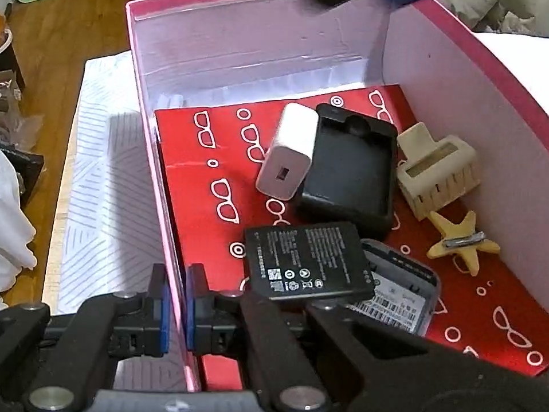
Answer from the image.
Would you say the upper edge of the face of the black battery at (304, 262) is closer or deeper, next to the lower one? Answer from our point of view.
Deeper.

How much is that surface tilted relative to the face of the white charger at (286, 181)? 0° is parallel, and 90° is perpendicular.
86°.

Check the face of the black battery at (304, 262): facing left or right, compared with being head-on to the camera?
Right.

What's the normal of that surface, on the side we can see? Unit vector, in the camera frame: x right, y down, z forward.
(0.13, -0.67, -0.73)

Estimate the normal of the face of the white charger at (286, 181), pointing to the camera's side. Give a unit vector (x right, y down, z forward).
(-0.20, 0.66, -0.73)

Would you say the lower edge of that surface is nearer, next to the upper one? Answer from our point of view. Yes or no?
No.

